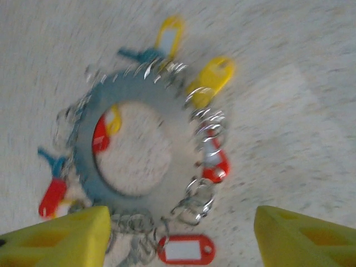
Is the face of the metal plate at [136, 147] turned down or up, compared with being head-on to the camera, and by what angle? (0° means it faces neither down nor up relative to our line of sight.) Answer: 0 degrees
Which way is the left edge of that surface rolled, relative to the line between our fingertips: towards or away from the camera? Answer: away from the camera
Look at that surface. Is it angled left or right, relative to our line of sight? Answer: left
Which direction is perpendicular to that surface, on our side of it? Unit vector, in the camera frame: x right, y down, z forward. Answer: (-0.35, -0.05, -0.93)
